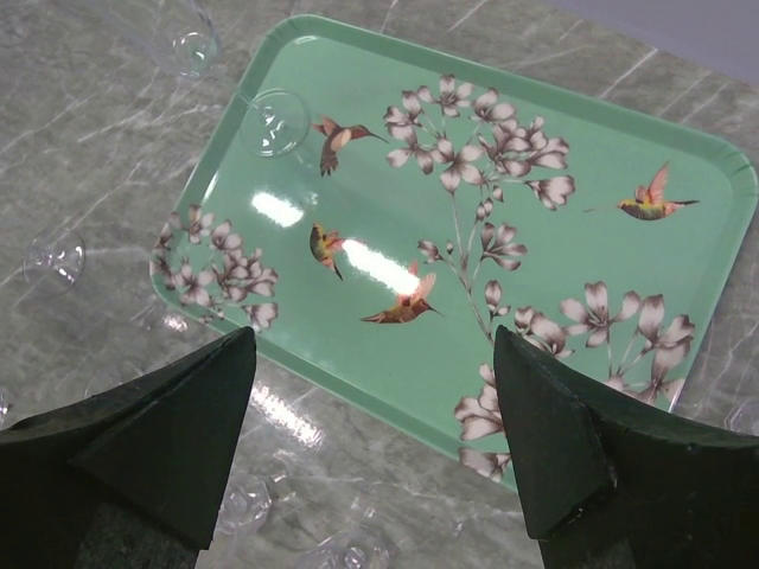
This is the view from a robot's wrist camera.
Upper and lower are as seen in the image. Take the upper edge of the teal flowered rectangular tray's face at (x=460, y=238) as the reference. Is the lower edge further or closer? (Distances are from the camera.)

Closer.

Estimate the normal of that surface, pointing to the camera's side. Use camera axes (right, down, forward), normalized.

x=-0.22, y=-0.17, z=-0.96

